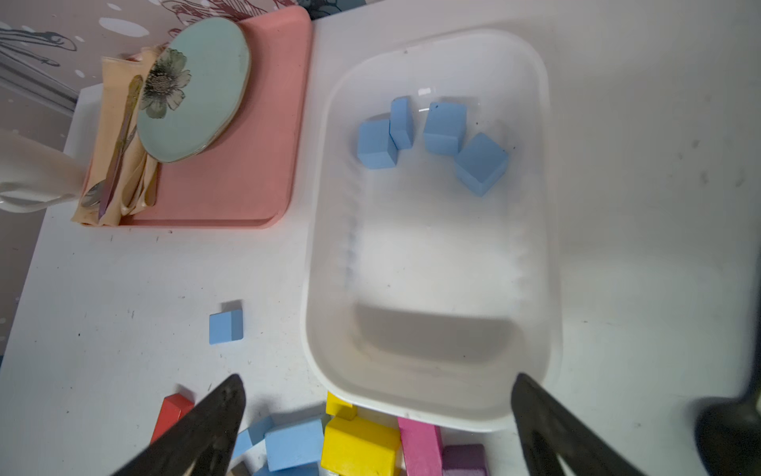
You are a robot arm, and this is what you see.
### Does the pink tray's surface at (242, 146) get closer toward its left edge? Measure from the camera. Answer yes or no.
No

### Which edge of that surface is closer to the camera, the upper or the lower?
The lower edge

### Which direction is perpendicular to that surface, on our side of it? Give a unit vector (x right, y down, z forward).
[-0.31, -0.18, -0.94]

